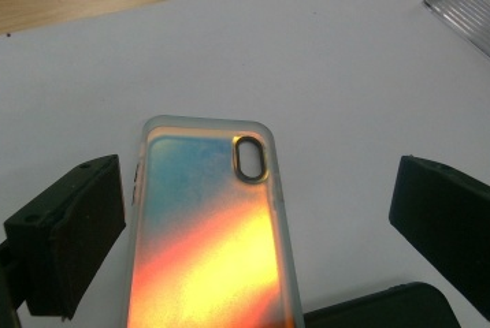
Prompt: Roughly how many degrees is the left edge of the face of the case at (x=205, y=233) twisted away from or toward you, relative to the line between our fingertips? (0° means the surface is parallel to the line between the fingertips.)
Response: 12 degrees toward

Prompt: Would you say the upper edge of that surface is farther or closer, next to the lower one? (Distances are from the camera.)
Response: farther

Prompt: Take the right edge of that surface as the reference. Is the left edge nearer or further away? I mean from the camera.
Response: nearer

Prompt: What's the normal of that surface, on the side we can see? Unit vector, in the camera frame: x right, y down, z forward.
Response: (0.26, -0.46, -0.85)

